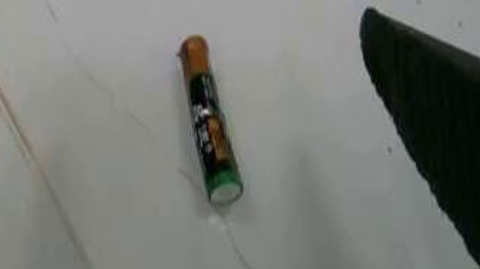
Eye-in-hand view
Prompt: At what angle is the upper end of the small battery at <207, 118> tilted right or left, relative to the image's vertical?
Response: left by 13°

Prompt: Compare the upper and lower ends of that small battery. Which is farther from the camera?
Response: upper

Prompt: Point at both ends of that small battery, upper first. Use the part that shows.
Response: <188, 37> and <227, 204>

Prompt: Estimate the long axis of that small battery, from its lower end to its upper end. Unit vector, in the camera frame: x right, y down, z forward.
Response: x=-0.27, y=-0.80, z=0.53

